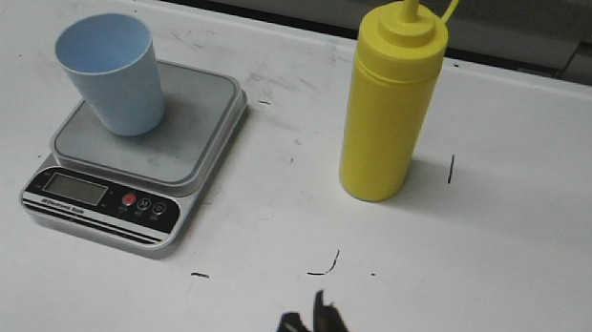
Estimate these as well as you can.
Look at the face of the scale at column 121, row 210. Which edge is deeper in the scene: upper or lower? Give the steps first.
Normal (right, down, forward): (-0.03, -0.54, -0.84)
Result: Upper.

